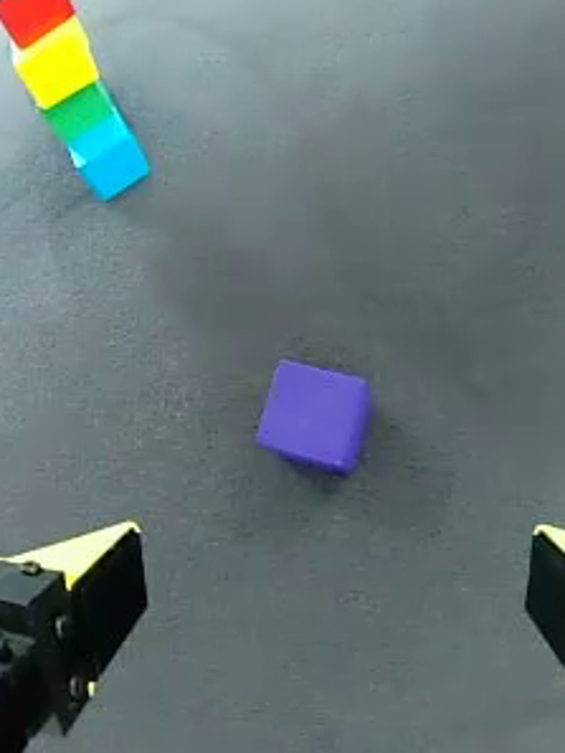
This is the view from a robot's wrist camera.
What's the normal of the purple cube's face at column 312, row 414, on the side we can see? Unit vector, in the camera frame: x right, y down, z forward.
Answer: (-0.19, -0.28, -0.94)
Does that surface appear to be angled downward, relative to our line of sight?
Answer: no
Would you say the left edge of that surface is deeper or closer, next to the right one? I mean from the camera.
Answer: deeper
